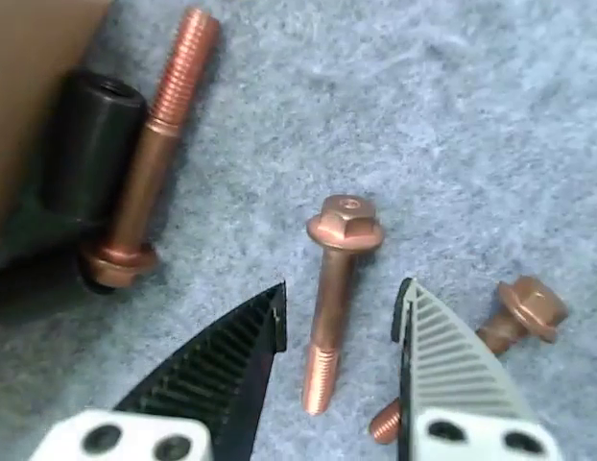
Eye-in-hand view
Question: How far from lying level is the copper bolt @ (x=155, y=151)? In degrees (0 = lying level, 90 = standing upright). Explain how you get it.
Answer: Ends: upper (x=204, y=12); lower (x=108, y=286)
Axis, lower to upper (right, down, forward): x=0.43, y=-0.82, z=-0.38
Up: x=-0.01, y=0.44, z=-0.90
Result: 1°

